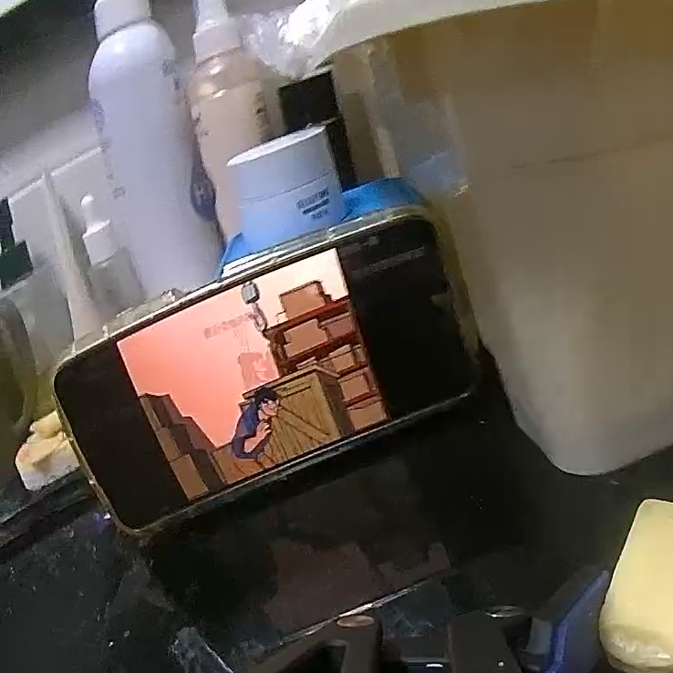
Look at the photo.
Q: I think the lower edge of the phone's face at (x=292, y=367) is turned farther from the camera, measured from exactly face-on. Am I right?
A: Yes
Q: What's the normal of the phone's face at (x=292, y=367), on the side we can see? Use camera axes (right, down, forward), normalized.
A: x=-0.02, y=0.26, z=-0.97
